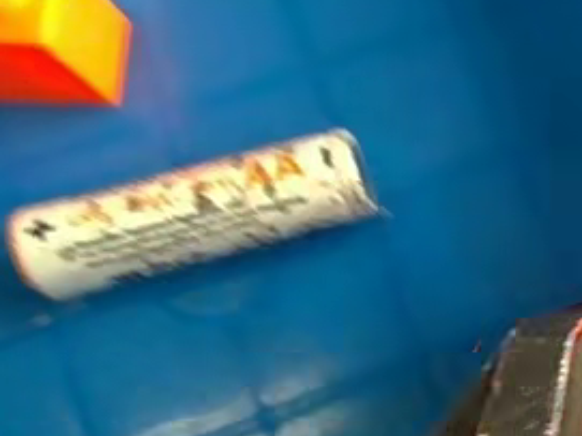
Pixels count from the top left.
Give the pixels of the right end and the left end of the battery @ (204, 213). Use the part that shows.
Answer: (365, 167) and (15, 266)
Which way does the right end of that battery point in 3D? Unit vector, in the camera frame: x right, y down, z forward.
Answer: (0.92, -0.30, -0.26)
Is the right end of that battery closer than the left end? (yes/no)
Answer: Yes
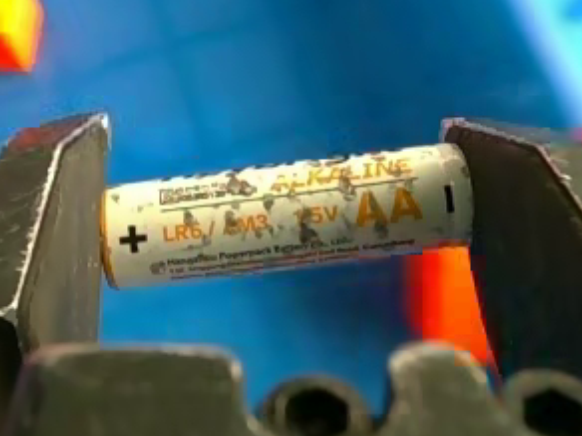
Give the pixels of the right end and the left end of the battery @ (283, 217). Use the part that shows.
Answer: (470, 188) and (101, 244)
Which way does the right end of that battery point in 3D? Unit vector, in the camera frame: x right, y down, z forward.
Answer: (0.99, -0.15, 0.04)
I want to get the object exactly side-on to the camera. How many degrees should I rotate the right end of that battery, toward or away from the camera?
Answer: Turn it toward the camera by 2°
